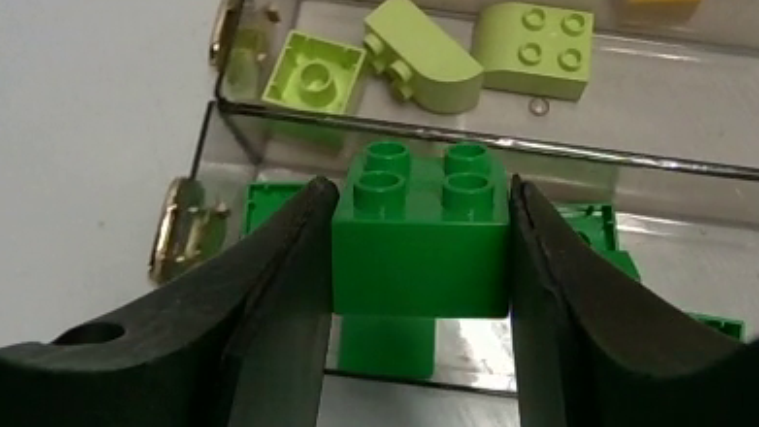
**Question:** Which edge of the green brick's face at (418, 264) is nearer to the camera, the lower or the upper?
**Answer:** The upper edge

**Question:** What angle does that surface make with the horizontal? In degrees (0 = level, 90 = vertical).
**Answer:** 40°

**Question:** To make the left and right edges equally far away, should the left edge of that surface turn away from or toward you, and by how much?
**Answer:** Turn it 5° toward me

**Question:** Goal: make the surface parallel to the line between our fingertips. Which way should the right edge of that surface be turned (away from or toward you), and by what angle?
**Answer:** Turn it 2° away from me

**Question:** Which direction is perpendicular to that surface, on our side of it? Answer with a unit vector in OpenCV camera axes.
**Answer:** (-0.12, 0.43, -0.89)

